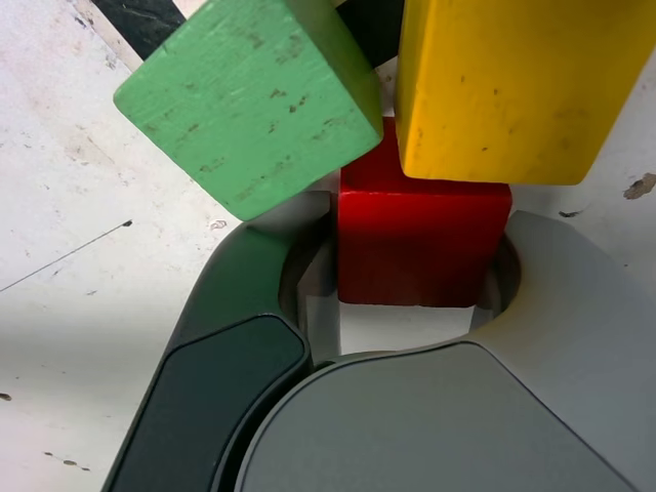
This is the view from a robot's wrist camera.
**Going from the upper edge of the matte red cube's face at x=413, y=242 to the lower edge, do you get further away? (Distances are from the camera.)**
yes

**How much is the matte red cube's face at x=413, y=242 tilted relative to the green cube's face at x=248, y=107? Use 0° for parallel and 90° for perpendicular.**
6 degrees

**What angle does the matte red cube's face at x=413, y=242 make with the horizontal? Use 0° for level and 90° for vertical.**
7 degrees

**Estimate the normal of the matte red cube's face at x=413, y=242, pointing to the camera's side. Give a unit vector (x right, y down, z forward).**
(-0.08, 0.59, -0.80)

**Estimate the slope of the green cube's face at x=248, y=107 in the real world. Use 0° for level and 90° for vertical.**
1 degree

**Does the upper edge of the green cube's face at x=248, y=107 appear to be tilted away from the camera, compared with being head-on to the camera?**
no

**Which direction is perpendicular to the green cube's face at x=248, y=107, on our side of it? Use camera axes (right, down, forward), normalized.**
(-0.04, 0.68, -0.73)

